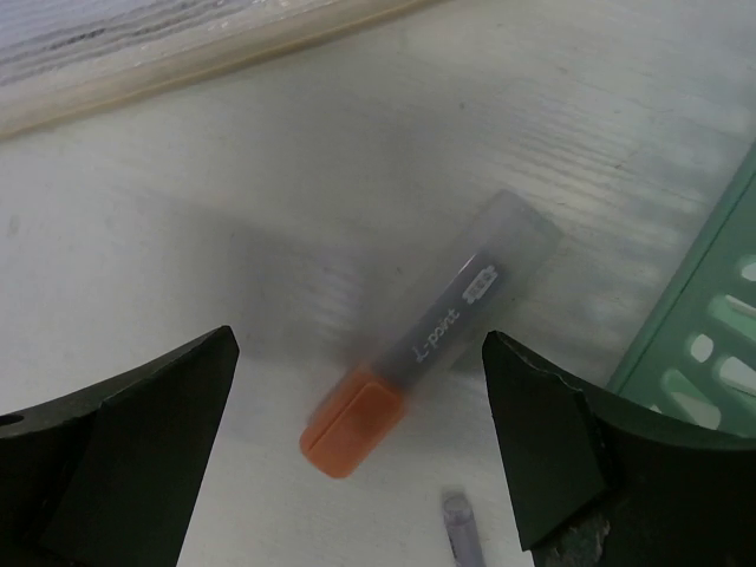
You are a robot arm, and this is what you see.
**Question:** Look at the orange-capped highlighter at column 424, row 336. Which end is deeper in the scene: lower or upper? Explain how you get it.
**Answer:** Ends: upper column 533, row 208; lower column 313, row 464
Axis, lower to upper (right, down, forward): [0.63, -0.76, -0.16]
Result: lower

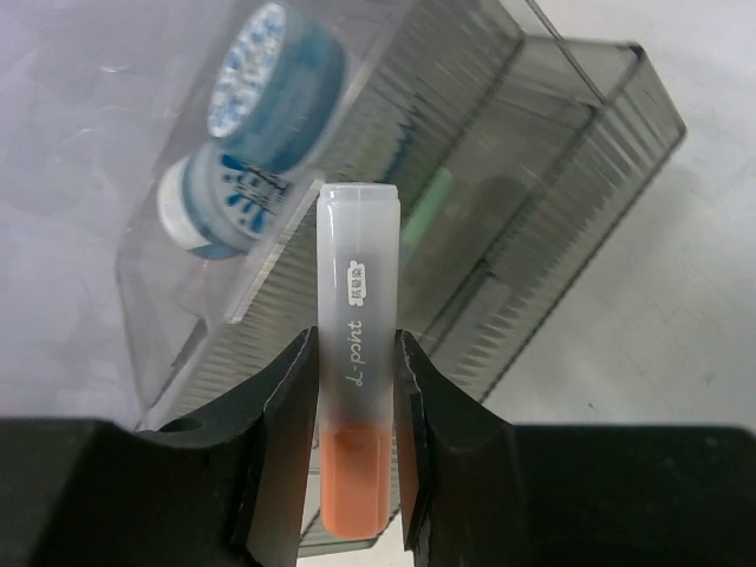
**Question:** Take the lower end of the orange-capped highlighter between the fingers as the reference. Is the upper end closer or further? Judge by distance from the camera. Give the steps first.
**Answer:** Ends: upper column 354, row 183; lower column 356, row 538
Axis, lower to upper (right, down, forward): [0.01, -0.98, -0.17]
Result: closer

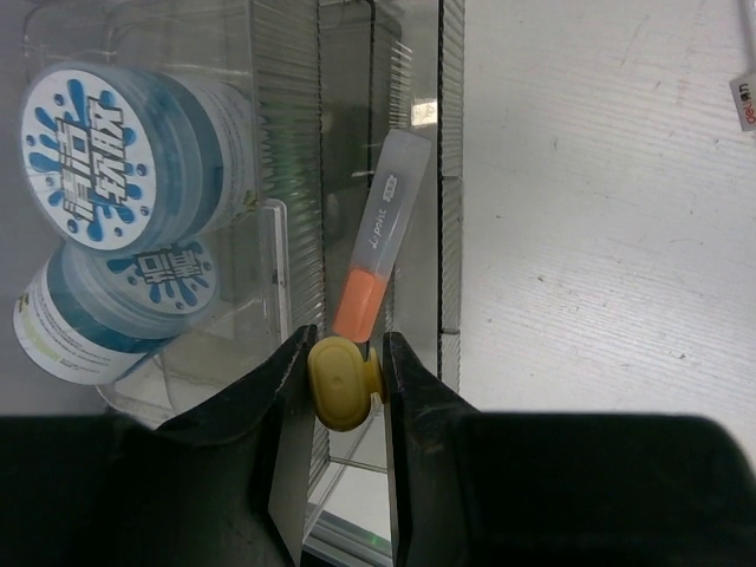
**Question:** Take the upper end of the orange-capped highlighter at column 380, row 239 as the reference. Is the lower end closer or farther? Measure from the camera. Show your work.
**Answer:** Ends: lower column 349, row 340; upper column 412, row 134
Axis, upper to lower (right, down, forward): [-0.28, 0.90, 0.34]
Result: farther

